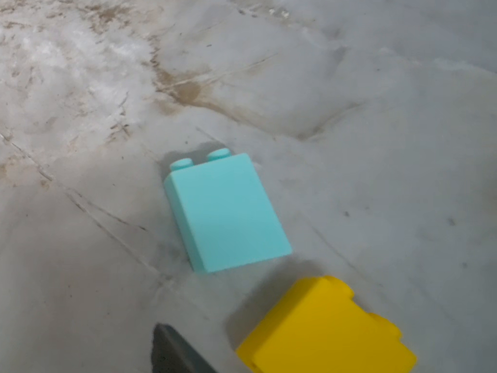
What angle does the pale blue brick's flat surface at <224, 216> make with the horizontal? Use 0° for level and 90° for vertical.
1 degree
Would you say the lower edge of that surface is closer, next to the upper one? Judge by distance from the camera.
Yes
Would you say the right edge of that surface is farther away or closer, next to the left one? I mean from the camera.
Farther away
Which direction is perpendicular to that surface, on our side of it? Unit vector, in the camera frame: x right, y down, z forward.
(0.37, -0.27, -0.89)
